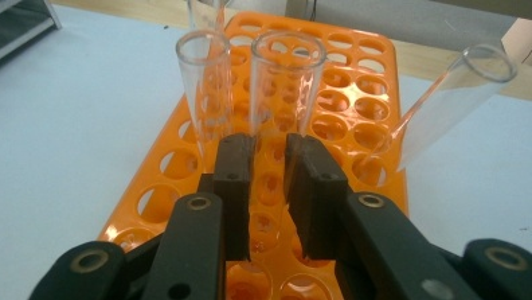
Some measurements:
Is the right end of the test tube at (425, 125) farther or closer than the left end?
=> Closer.
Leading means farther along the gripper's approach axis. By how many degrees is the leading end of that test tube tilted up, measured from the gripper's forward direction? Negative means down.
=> -43
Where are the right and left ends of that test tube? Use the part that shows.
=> (501, 50) and (366, 184)
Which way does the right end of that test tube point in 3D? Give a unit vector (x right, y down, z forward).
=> x=0.05, y=-0.46, z=-0.89
